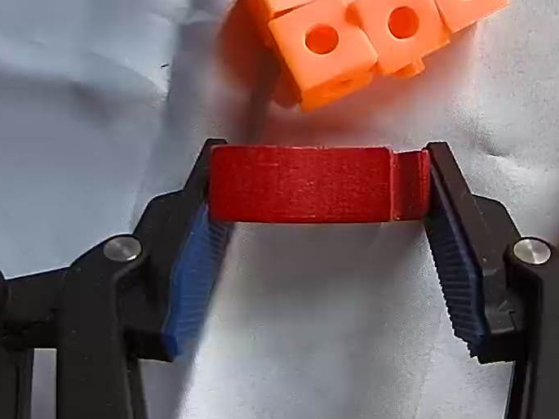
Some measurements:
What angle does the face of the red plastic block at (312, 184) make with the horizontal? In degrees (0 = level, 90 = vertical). 6°
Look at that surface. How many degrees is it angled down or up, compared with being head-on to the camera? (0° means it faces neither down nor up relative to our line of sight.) down by 2°
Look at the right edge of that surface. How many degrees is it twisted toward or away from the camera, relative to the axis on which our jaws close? toward the camera by 2°
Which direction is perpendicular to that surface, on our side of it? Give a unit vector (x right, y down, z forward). x=-0.13, y=0.08, z=-0.99
